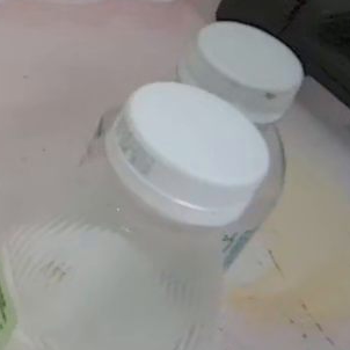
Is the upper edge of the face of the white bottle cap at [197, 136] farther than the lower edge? yes
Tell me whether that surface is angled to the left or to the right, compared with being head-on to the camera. to the right
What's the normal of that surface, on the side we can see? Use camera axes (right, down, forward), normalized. x=0.39, y=-0.64, z=-0.66
